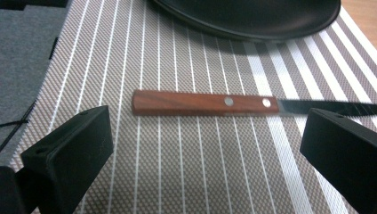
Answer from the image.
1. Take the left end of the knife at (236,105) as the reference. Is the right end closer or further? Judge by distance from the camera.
further
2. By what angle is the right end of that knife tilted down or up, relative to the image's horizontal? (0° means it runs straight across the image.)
1° down
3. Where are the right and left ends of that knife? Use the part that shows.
(376,107) and (131,103)
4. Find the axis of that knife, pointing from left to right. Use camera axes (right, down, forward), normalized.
x=0.98, y=0.01, z=0.22
